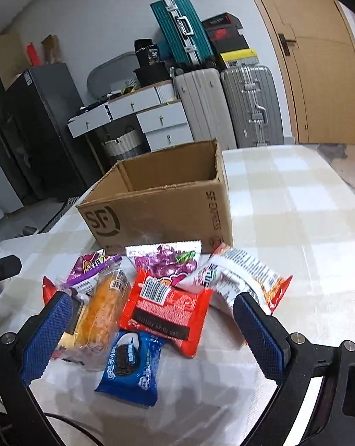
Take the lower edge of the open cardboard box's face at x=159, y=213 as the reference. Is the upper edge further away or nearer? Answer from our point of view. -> nearer
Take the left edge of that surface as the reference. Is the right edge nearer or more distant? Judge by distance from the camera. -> nearer
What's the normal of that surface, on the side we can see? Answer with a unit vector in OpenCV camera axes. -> x=-0.14, y=0.58, z=-0.80
